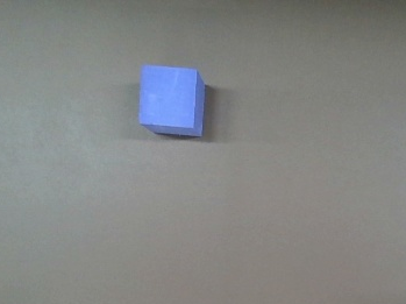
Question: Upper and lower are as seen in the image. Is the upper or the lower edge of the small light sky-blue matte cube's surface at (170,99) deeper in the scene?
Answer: The upper edge

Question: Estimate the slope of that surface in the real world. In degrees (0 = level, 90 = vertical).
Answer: 1°

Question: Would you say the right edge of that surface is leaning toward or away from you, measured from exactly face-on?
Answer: Toward me

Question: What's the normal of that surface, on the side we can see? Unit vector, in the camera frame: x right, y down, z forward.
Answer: (-0.13, -0.10, -0.99)

